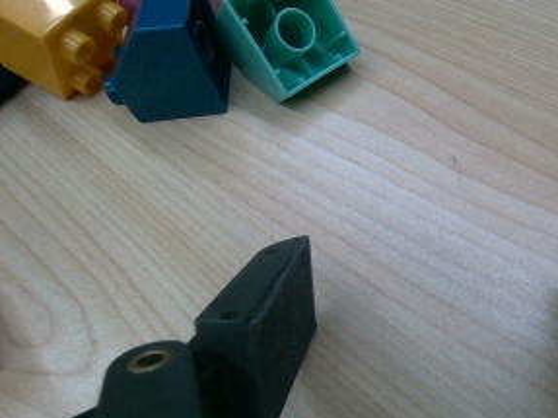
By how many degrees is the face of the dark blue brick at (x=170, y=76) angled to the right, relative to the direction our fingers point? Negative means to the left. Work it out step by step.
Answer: Normal (right, down, forward): (-0.01, 0.84, -0.55)
Fingers: (0.28, -0.25, 0.92)
Result: 11
